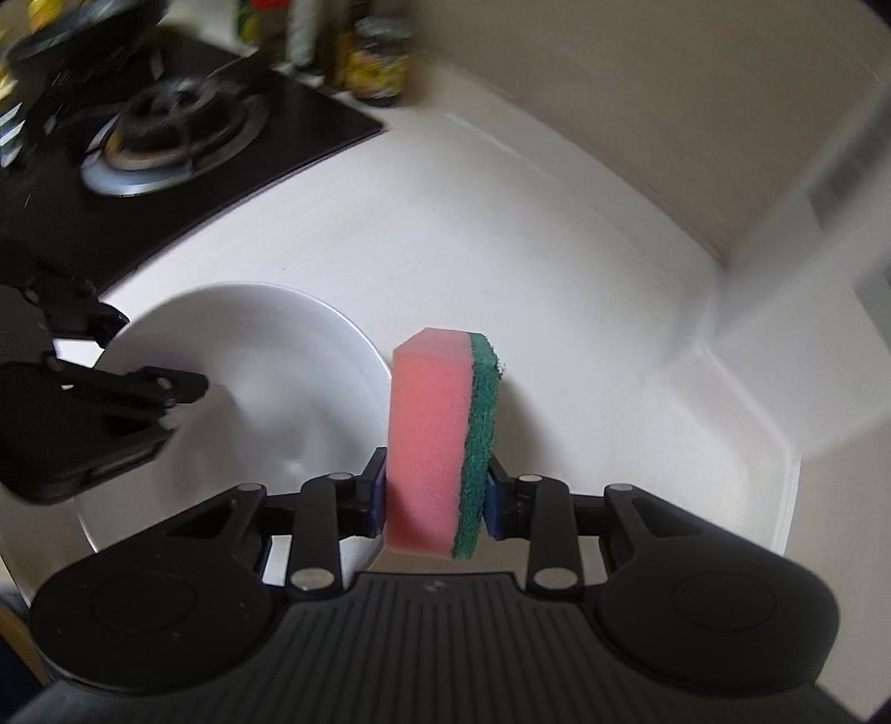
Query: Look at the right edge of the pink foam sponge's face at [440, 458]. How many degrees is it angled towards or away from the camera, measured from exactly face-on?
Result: towards by 2°
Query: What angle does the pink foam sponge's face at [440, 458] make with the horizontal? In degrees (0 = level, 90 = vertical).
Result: 36°
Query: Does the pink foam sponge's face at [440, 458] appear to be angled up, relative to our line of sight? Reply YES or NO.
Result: NO
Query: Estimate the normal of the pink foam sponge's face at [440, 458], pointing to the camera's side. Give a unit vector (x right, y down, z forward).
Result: [-0.03, 0.10, -0.99]
